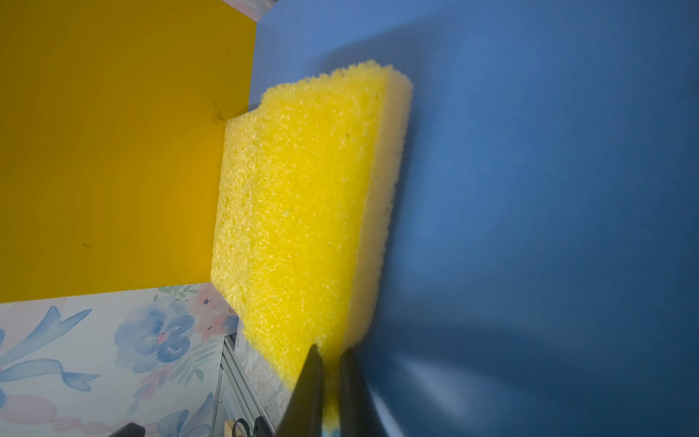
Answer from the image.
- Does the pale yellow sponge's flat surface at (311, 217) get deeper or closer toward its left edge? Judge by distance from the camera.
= Deeper
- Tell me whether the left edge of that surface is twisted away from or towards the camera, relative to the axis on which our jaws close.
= Away from the camera
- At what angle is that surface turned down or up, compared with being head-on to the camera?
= Up by 3°
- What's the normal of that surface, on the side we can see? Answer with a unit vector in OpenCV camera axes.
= [-0.69, -0.03, -0.72]
